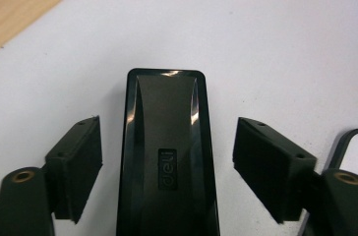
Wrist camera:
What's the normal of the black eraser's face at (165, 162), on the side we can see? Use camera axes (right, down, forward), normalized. (0.15, -0.38, -0.91)
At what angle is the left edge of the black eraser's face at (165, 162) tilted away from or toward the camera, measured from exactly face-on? toward the camera by 5°
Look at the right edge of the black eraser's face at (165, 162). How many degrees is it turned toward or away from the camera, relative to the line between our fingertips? away from the camera by 1°
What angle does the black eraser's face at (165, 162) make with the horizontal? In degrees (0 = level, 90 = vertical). 1°
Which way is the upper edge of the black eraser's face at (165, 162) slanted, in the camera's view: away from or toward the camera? away from the camera
